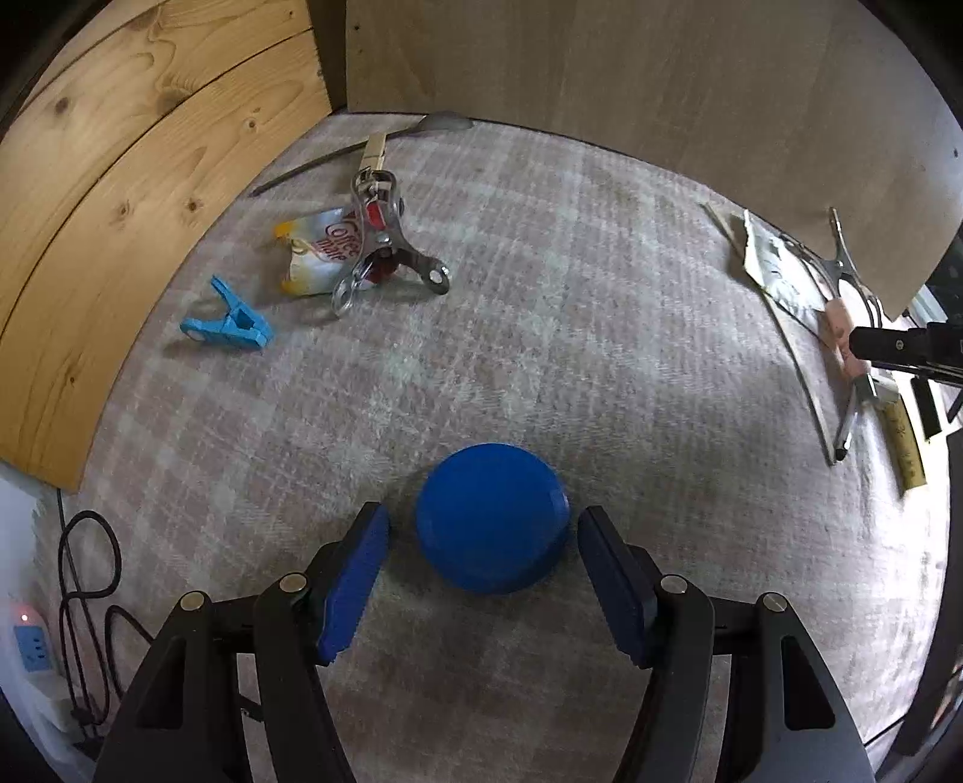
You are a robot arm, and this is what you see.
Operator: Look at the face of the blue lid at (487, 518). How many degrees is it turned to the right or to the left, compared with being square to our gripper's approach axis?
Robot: Left by 2 degrees.
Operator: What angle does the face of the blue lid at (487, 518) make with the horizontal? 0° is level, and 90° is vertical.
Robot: 4 degrees.
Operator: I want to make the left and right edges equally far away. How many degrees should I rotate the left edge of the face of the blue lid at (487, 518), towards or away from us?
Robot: 0 degrees.
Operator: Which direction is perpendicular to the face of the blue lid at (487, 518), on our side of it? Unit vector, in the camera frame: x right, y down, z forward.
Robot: x=-0.02, y=-0.43, z=-0.90
